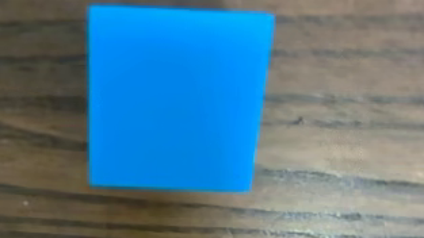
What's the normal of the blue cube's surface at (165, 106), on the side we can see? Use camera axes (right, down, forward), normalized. [0.09, 0.08, -0.99]
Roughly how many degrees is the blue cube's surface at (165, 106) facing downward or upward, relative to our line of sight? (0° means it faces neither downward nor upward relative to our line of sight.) 3 degrees down.
